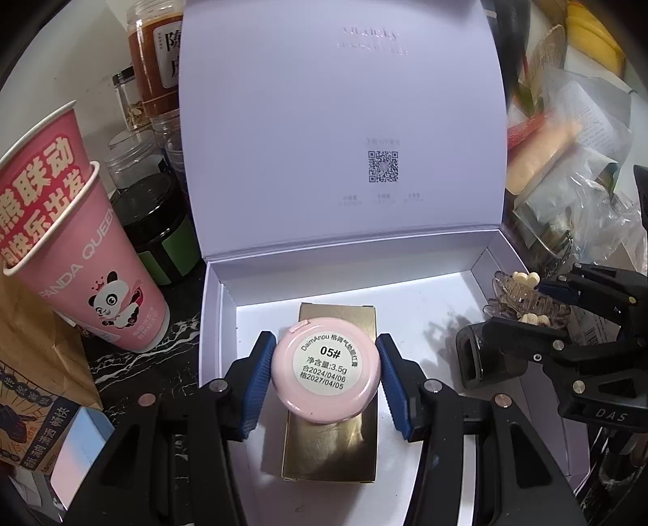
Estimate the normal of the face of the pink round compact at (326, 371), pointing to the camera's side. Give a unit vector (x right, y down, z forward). [0.04, -0.60, -0.80]
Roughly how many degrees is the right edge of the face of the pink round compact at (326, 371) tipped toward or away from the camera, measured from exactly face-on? Away from the camera by 3°
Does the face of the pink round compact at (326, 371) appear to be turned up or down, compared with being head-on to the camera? Up
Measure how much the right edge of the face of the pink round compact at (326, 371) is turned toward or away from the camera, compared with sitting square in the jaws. Away from the camera by 1°
